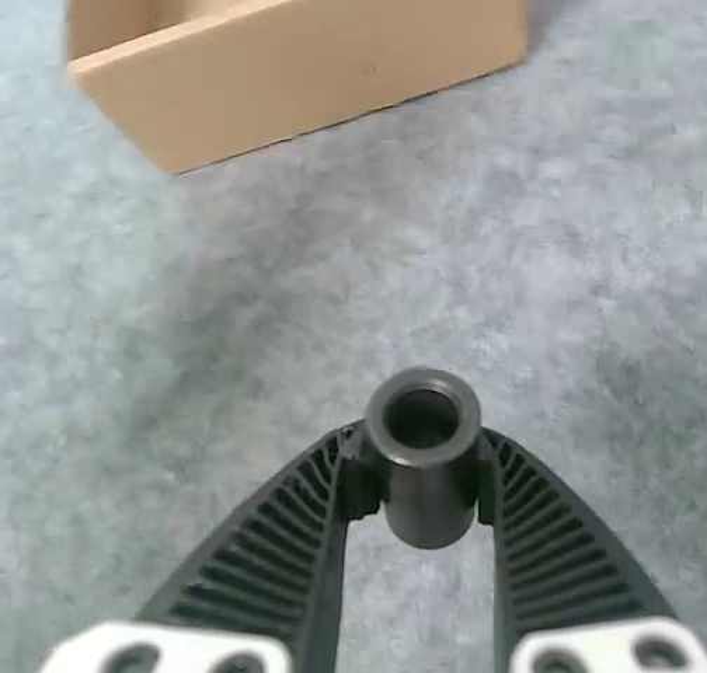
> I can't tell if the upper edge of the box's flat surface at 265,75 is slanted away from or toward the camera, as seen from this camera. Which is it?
Toward the camera.
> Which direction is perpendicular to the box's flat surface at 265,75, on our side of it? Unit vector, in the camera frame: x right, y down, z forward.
[0.12, 0.89, -0.45]
